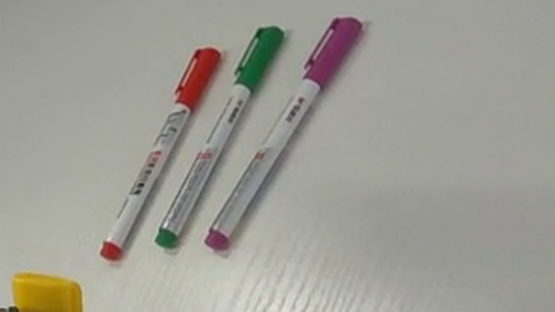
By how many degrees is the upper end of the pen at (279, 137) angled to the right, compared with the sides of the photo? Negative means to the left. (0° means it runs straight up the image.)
32

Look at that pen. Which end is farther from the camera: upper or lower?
The upper end

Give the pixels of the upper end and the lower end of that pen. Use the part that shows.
(353, 19) and (210, 247)

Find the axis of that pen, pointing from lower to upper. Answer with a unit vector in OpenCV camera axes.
[0.49, -0.81, 0.33]

